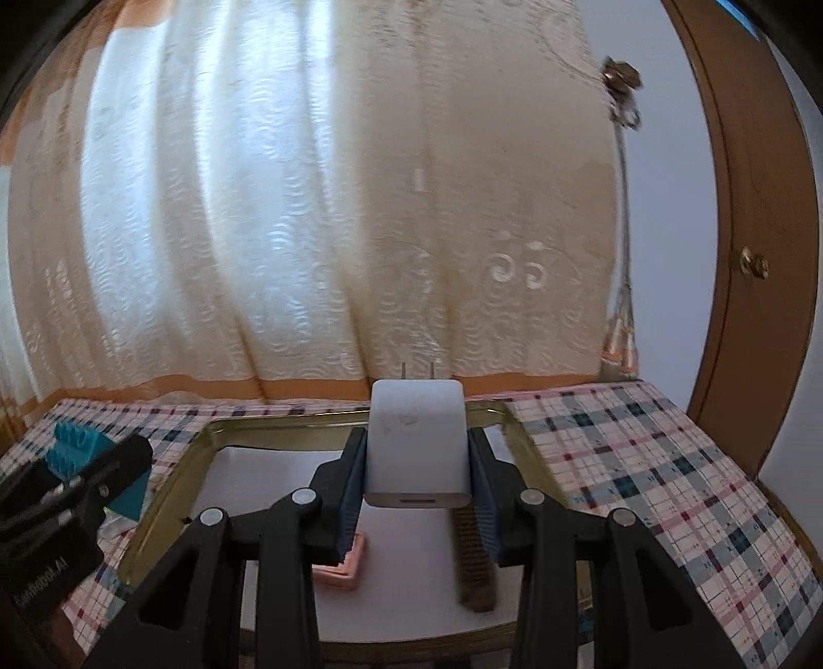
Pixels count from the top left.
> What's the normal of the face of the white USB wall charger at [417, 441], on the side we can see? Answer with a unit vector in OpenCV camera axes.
(-0.03, -0.72, -0.69)
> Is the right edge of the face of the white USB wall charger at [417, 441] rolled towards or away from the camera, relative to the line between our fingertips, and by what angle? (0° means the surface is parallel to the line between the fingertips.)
1° towards
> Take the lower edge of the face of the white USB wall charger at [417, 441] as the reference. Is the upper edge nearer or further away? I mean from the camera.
further away
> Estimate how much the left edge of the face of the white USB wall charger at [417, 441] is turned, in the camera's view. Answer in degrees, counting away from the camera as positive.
1
